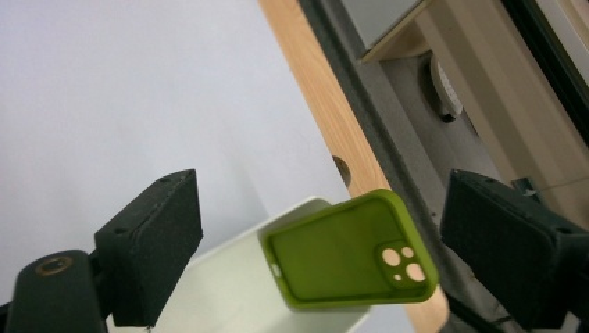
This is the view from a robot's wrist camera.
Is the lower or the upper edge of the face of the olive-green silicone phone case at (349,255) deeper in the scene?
lower
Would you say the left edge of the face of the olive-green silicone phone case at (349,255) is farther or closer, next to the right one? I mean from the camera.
farther
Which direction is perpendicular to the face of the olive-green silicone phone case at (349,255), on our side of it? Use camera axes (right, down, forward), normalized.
x=-0.65, y=0.25, z=-0.71
